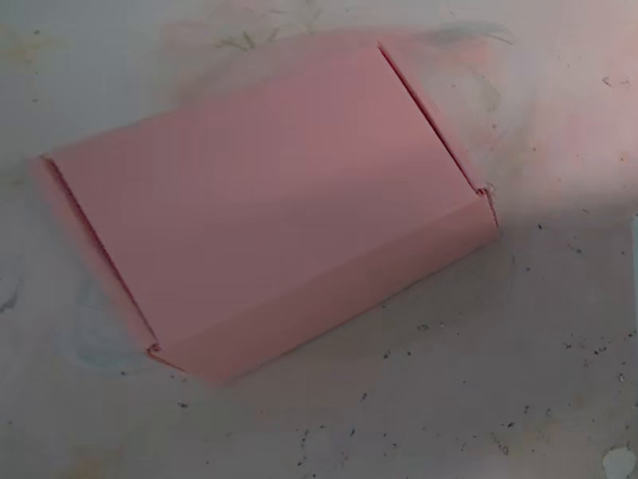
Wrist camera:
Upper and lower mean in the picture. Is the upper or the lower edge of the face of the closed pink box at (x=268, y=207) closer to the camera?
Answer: lower
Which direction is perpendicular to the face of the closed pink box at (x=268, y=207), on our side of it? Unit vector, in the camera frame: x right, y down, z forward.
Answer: [-0.34, -0.45, -0.83]
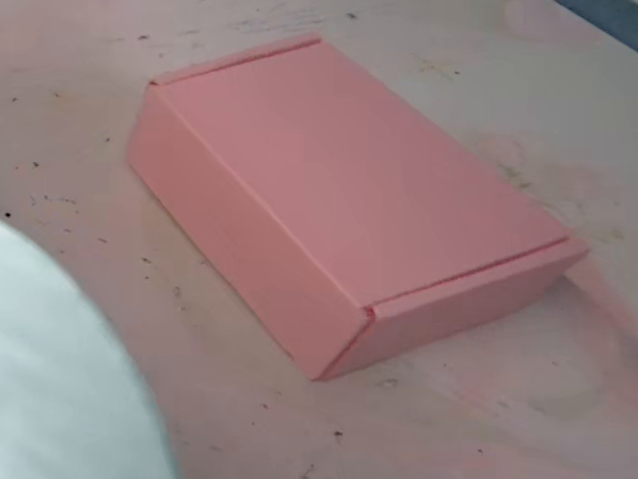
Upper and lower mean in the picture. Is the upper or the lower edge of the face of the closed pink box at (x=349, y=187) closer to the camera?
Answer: lower
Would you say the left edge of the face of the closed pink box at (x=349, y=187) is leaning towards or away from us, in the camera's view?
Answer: towards
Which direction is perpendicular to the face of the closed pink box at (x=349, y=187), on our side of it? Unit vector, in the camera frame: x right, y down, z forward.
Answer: [0.38, -0.68, -0.63]
